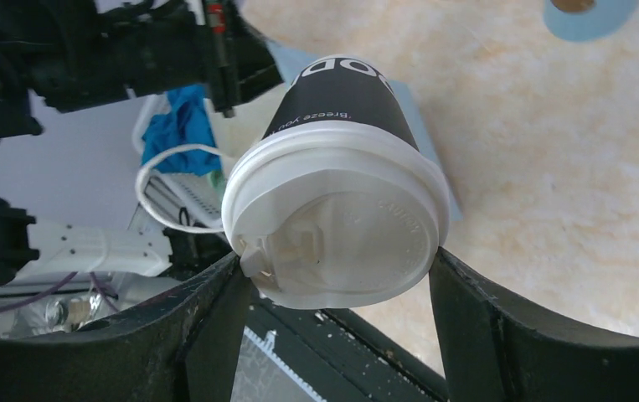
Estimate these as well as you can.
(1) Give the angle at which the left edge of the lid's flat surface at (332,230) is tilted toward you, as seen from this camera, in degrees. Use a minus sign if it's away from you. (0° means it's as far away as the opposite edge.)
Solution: -1
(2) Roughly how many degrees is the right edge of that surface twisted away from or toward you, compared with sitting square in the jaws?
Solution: away from me by 2 degrees
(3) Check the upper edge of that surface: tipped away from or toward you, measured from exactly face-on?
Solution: toward me
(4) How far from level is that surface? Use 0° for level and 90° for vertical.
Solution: 48 degrees
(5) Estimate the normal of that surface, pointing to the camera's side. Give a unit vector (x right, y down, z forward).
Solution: (-0.04, 0.51, -0.86)
